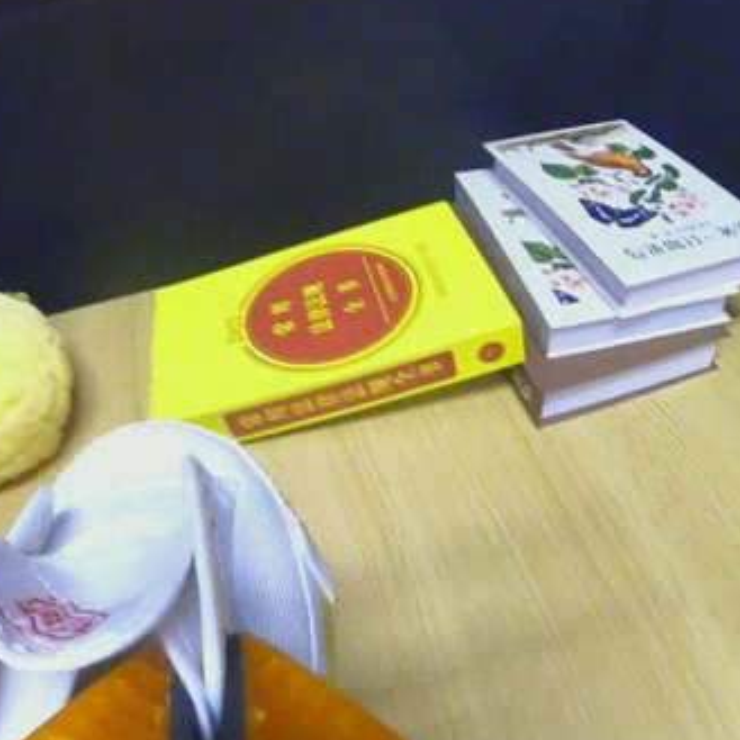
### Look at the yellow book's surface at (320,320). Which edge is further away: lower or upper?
Upper.

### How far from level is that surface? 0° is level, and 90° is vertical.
8 degrees.

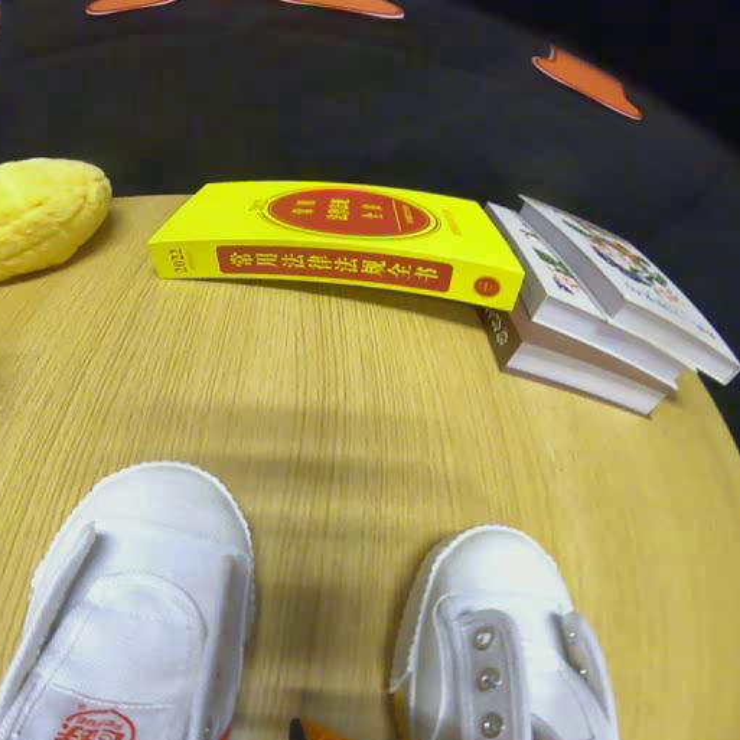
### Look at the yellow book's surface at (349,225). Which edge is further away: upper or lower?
Upper.

